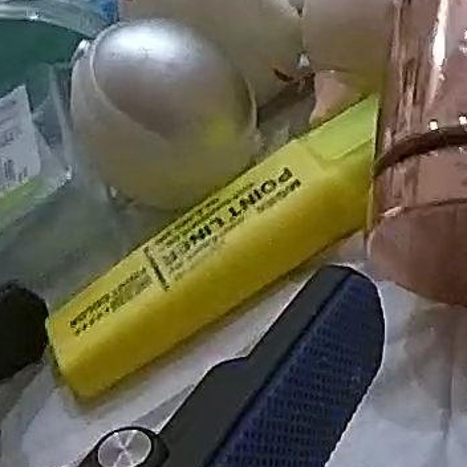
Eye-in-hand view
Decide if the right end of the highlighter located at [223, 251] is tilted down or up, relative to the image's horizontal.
Up.

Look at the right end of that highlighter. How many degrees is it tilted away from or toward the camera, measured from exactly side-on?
0°.

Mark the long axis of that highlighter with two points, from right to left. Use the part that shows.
[395, 131] and [58, 372]

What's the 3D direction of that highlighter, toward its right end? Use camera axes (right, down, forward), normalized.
[0.83, -0.56, 0.02]

